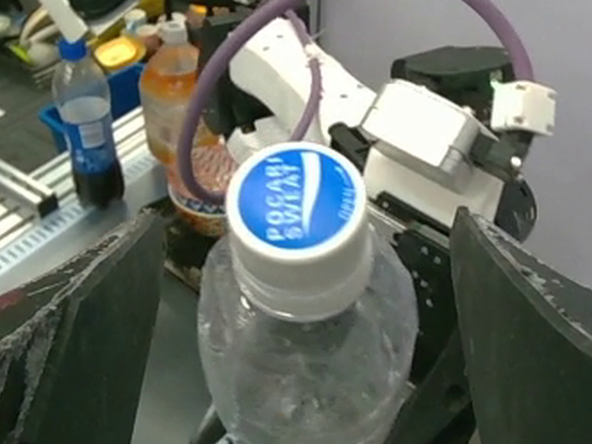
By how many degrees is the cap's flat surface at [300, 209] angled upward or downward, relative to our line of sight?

24° up

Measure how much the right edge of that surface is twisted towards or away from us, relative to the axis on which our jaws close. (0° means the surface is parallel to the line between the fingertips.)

2° towards

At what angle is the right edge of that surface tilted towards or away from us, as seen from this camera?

3° towards

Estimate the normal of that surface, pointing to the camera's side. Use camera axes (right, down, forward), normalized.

(-0.05, -0.39, -0.92)

